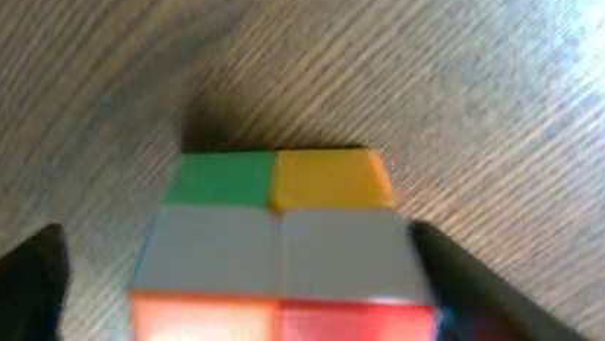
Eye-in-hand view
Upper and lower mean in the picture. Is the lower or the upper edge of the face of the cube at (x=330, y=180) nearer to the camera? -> Lower.
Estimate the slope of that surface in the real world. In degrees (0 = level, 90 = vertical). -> 87 degrees.
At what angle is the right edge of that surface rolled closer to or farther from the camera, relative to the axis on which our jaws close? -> Closer by 4 degrees.
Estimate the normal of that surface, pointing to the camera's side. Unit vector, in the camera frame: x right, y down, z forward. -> (-0.01, -0.89, -0.46)
